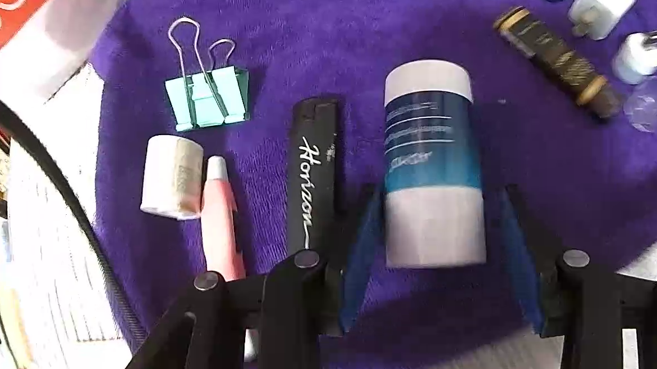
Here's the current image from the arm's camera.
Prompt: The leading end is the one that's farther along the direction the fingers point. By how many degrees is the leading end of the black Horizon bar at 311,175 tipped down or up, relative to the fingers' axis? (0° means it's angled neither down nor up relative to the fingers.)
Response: 49 degrees up

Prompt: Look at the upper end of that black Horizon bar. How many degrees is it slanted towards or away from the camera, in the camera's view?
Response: 14 degrees away from the camera

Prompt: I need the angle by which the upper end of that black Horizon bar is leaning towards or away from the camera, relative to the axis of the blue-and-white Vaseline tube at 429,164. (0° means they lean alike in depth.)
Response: 2 degrees towards the camera

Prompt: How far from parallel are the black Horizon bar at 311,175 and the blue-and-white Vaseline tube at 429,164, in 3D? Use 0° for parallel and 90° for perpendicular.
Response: 2 degrees

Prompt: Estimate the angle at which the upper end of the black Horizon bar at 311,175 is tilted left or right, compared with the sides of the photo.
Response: 3 degrees right

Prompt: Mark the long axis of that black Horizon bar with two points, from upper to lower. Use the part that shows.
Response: 319,94 and 309,257

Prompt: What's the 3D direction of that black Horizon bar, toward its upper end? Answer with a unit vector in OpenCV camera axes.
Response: [0.05, -0.98, 0.22]

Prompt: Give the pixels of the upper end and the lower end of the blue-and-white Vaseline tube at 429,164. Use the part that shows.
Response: 422,59 and 438,268

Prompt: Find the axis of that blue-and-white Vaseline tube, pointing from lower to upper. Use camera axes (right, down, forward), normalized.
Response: [0.03, -0.97, 0.24]

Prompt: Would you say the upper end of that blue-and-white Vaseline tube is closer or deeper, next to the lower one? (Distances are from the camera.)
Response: deeper

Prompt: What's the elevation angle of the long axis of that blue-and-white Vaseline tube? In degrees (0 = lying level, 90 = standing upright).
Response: 1 degree

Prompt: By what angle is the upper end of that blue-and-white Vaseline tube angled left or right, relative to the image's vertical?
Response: 4 degrees left

